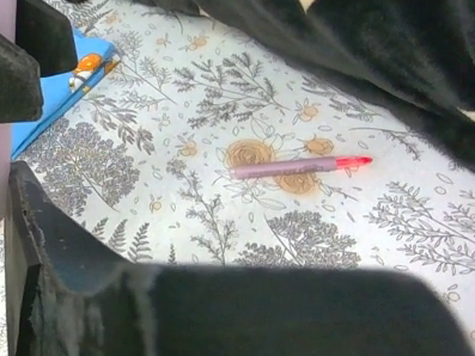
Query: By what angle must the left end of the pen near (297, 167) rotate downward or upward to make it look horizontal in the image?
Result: turn it 5 degrees up
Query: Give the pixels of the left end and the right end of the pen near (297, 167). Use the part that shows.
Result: (231, 173) and (371, 160)
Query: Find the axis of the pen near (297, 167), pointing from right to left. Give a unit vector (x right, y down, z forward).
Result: x=-0.99, y=0.13, z=-0.04
